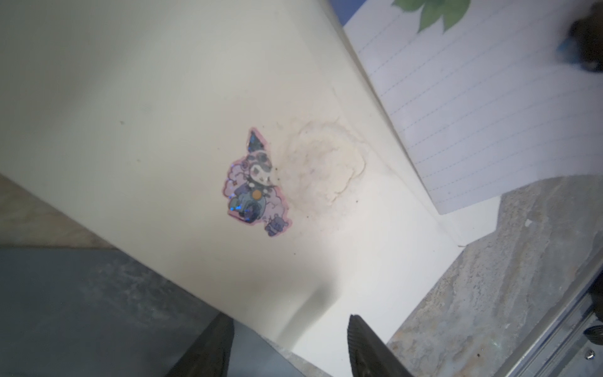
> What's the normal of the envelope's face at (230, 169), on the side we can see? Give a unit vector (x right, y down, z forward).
(0.31, 0.19, -0.93)
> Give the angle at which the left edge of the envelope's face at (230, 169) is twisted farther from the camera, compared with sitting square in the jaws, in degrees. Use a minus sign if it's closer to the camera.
-15
